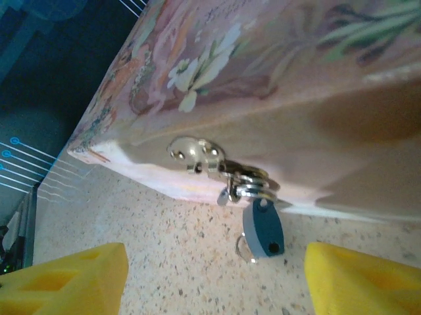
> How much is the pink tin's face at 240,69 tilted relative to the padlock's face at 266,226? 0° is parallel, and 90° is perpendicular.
66 degrees
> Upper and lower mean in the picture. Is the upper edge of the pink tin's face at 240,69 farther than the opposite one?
Yes
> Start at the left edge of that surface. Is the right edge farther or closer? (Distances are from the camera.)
Closer
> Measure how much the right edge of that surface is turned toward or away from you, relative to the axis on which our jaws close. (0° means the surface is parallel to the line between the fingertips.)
40 degrees toward me
